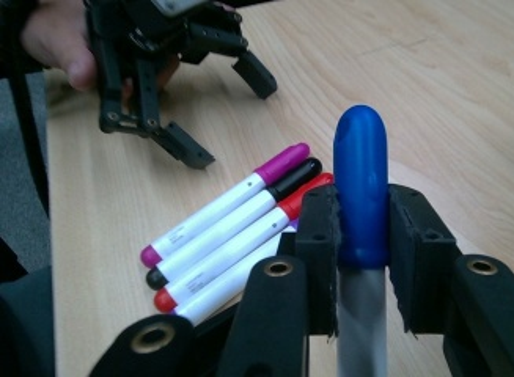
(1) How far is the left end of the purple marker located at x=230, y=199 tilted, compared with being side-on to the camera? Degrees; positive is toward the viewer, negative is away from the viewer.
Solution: 12
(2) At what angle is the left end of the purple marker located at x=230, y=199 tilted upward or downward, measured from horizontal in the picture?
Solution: Down by 35°
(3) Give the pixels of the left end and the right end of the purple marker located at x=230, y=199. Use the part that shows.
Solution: x=142, y=262 and x=307, y=144
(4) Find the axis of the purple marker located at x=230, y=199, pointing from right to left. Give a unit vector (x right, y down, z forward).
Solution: [-0.77, 0.57, -0.27]
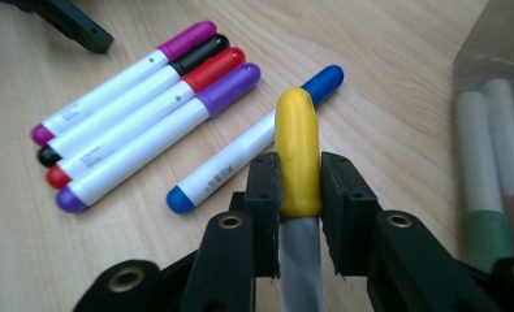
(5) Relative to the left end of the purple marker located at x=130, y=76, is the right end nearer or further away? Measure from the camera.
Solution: Further away
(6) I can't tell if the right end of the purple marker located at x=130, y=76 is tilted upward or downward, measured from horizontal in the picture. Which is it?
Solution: Up
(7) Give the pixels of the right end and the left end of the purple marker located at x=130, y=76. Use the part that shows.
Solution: x=213, y=23 and x=33, y=139
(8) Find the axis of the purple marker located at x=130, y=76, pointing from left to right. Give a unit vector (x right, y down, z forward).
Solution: [0.68, -0.65, 0.34]
